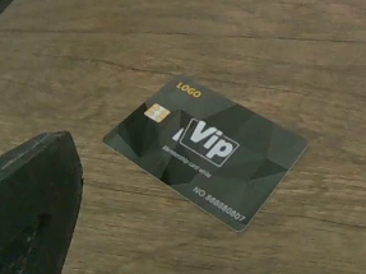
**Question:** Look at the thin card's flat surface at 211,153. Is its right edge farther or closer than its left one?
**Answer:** Closer

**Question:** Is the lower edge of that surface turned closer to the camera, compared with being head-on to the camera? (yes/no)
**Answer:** Yes

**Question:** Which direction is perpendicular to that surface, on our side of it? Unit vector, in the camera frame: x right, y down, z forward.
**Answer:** [-0.16, -0.63, -0.76]

